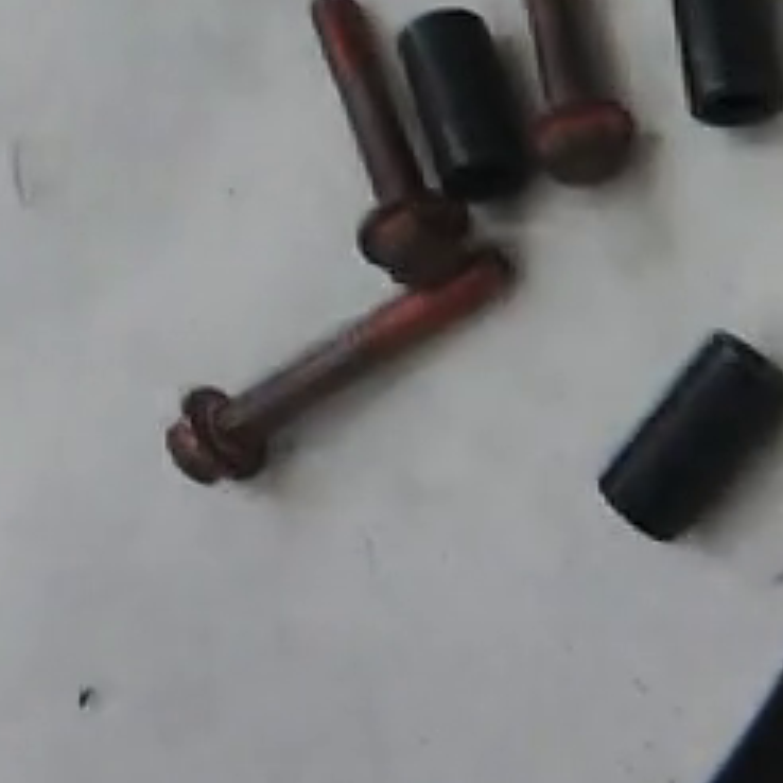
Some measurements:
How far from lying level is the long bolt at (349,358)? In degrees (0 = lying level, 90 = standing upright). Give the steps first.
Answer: Ends: right (510,262); left (175,462)
Axis, left to right (right, down, forward): [0.77, -0.48, -0.41]
Up: [-0.62, -0.17, -0.77]
Result: 4 degrees
